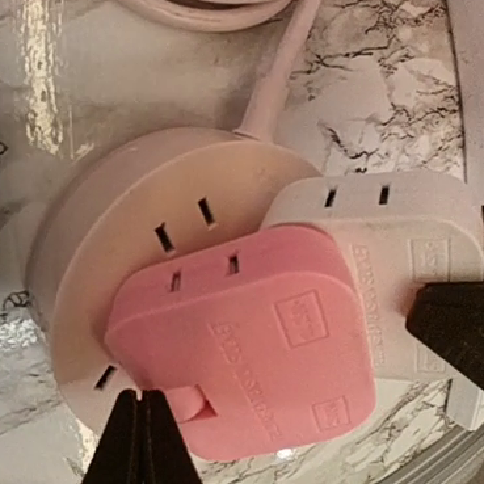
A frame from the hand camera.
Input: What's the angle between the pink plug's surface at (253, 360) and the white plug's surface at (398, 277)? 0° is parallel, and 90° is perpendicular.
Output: 27°
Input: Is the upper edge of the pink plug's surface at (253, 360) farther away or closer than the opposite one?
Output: closer
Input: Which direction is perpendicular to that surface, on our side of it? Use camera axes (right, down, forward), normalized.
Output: [0.07, 0.54, -0.84]
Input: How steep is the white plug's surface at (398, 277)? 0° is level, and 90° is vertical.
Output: 56°
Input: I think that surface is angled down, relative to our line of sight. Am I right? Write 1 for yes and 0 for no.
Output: 1
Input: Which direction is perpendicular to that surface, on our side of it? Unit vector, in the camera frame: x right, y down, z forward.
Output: [-0.34, 0.67, -0.66]
